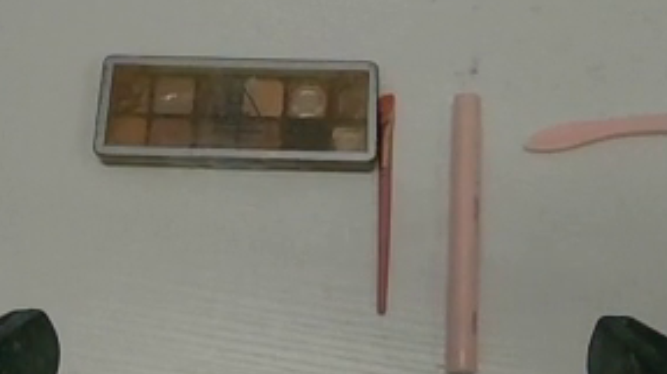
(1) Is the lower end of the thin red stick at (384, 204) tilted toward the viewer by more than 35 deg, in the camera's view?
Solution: Nope
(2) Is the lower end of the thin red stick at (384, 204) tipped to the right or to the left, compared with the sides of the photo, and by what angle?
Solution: Left by 1 deg
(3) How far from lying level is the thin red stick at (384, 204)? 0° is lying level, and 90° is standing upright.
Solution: 1 deg
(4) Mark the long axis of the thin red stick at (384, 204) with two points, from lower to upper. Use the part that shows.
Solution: (382, 314) and (387, 93)
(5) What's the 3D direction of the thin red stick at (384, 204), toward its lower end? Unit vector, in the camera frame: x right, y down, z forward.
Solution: x=-0.04, y=0.94, z=-0.33
